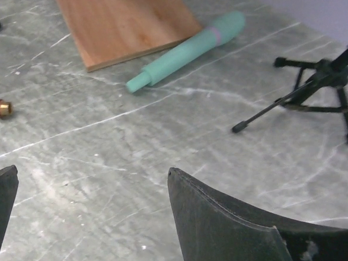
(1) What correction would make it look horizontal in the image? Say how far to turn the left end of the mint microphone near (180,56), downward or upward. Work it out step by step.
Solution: Ends: left (127,89); right (244,16)
Result: Turn it up by 32 deg.
